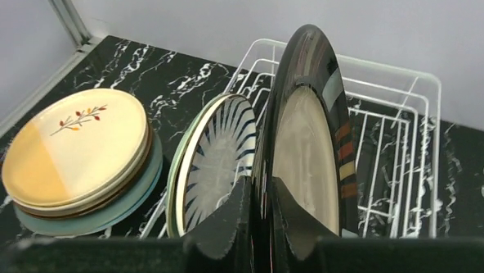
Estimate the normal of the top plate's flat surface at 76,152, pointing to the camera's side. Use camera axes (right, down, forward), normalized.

(-0.18, -0.61, -0.77)

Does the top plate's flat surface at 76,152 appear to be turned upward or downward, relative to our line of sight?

up

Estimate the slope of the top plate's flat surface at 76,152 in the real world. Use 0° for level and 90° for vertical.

7°

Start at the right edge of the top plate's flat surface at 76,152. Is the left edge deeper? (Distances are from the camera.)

yes

